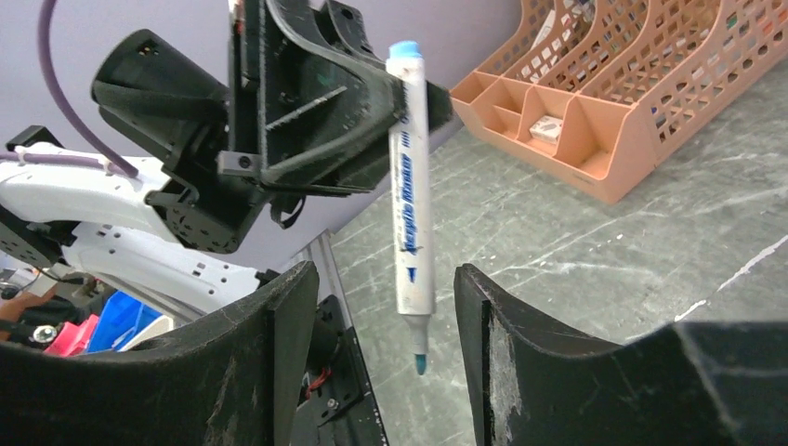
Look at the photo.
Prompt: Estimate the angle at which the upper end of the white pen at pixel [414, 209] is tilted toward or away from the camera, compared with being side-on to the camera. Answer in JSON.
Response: {"direction": "away", "degrees": 6}

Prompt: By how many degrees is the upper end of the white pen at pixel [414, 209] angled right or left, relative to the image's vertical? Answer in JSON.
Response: {"direction": "left", "degrees": 1}

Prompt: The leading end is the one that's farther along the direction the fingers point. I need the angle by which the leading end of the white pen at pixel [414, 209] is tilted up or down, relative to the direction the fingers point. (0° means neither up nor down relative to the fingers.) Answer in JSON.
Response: {"direction": "up", "degrees": 37}

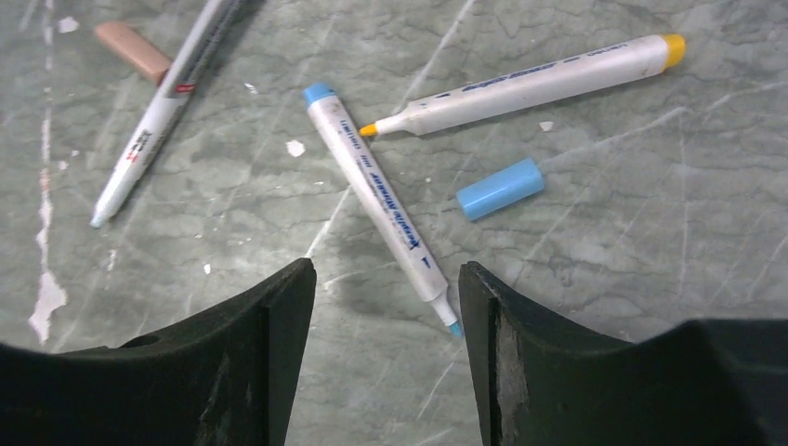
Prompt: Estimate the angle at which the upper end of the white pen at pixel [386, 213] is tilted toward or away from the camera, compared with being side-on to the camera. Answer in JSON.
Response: {"direction": "toward", "degrees": 4}

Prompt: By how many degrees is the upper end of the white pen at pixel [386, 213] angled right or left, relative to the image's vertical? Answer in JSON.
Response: {"direction": "left", "degrees": 31}

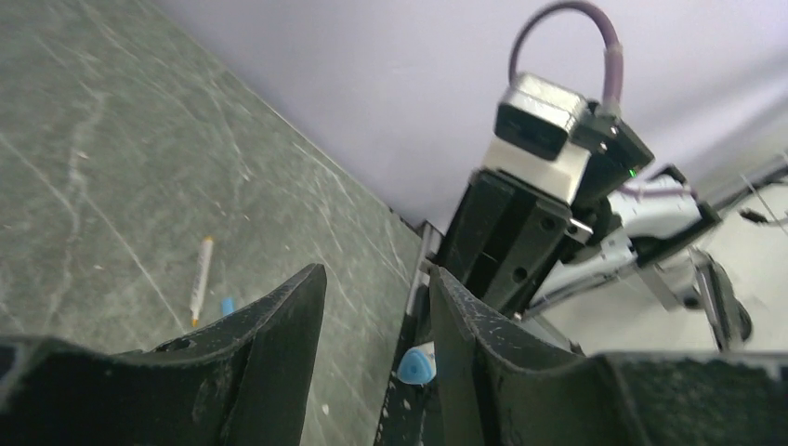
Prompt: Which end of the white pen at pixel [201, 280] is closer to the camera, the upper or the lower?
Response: lower

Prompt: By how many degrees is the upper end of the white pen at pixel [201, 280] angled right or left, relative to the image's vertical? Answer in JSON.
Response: {"direction": "right", "degrees": 10}

